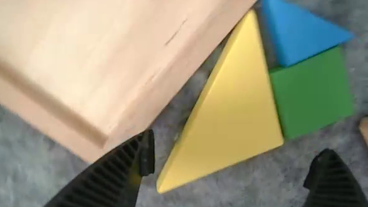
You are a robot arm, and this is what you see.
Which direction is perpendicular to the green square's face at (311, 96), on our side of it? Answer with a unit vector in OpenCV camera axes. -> (0.13, 0.31, -0.94)
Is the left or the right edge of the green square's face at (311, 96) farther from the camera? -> the right edge
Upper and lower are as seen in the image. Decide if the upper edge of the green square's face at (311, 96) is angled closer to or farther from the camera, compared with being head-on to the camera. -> closer to the camera
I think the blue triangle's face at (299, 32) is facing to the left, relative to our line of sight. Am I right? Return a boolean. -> false
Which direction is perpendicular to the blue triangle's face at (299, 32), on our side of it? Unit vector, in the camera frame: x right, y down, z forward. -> (0.19, 0.27, -0.95)
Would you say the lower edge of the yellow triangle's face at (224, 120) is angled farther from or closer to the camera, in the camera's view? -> farther from the camera
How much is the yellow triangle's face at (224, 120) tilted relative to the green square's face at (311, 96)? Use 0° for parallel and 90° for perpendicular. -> 2 degrees
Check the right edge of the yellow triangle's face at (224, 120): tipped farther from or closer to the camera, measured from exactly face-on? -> farther from the camera
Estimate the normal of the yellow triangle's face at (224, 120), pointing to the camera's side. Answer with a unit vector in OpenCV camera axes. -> (0.15, 0.33, -0.93)
